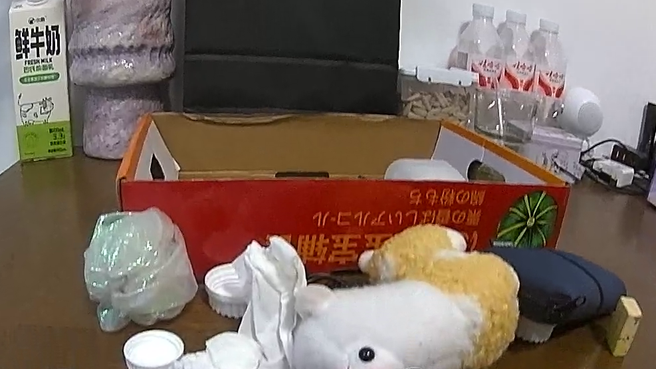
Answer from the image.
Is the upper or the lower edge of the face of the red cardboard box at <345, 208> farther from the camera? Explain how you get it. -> Normal (right, down, forward): [0.26, 0.36, -0.90]
Result: Lower
